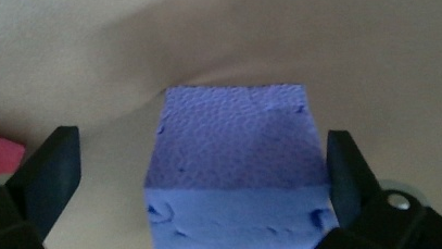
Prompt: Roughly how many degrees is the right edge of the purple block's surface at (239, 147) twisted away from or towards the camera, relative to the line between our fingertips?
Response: 0 deg

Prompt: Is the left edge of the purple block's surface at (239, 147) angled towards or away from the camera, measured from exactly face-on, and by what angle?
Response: away by 1 deg

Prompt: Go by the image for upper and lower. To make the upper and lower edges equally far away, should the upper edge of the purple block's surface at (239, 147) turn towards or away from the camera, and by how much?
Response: turn it towards the camera by 48 deg

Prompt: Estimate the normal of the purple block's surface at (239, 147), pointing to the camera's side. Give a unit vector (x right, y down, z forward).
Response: x=-0.04, y=-0.78, z=-0.63

